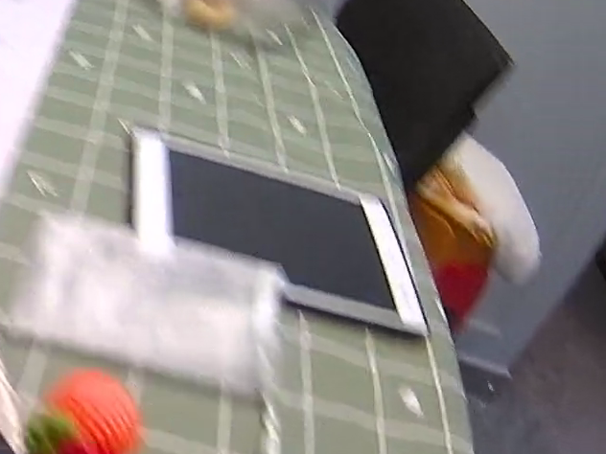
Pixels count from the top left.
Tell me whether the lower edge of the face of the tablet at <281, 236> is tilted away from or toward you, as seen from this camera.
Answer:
toward
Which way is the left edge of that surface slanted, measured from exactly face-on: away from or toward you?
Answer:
toward
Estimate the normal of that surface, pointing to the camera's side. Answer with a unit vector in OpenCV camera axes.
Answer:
x=0.42, y=-0.74, z=-0.52
